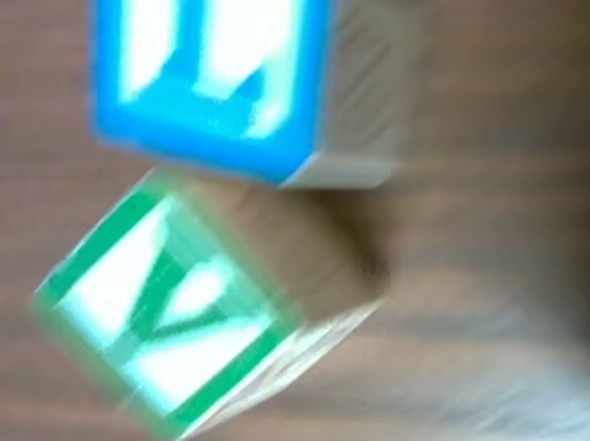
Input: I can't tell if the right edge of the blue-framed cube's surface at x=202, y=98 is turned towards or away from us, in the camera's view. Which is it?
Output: towards
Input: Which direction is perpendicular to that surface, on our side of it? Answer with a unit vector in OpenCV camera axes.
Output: x=-0.50, y=0.06, z=-0.86
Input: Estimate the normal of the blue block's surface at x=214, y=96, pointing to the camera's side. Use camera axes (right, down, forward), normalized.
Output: x=-0.50, y=0.06, z=-0.86
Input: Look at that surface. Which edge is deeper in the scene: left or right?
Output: the left edge
